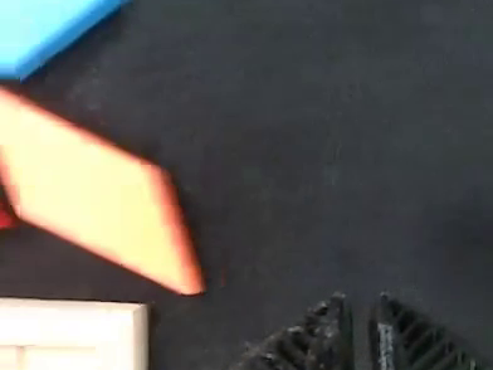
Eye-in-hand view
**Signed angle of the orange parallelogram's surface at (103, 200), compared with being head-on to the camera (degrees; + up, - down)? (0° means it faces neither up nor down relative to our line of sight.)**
-3

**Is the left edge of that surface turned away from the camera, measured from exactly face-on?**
yes

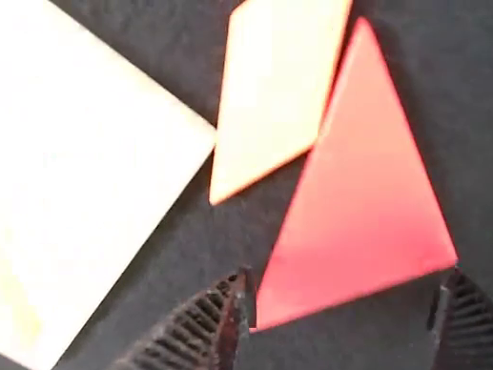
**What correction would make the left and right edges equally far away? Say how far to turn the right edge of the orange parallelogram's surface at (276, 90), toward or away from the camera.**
turn it 4° away from the camera

